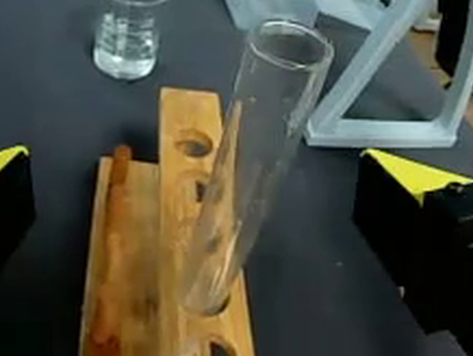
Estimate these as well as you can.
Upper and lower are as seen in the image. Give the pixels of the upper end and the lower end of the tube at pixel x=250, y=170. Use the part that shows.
x=297, y=24 and x=195, y=312
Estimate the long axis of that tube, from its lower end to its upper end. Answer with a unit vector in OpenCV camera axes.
(0.22, -0.68, -0.70)
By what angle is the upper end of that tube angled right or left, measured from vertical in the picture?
right by 19 deg
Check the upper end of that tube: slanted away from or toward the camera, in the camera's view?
toward the camera
